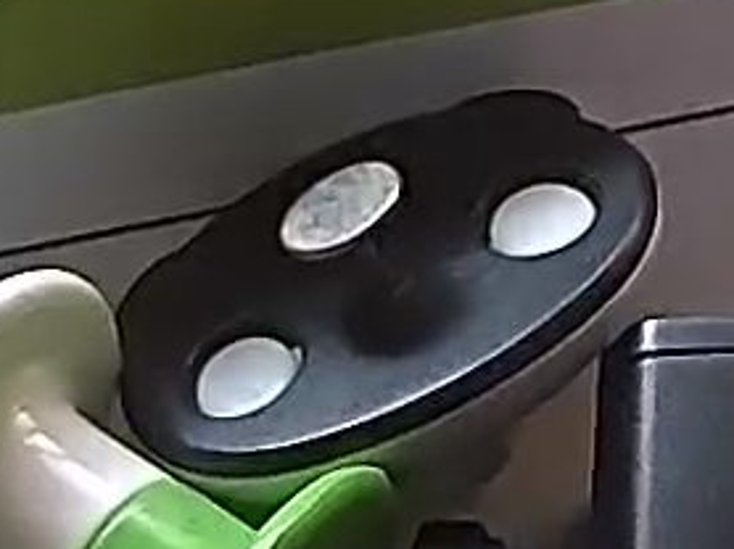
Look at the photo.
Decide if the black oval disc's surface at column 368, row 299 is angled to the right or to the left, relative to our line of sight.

To the left

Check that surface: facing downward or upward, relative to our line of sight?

Upward

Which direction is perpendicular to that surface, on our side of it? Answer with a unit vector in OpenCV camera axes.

[-0.28, -0.73, -0.63]

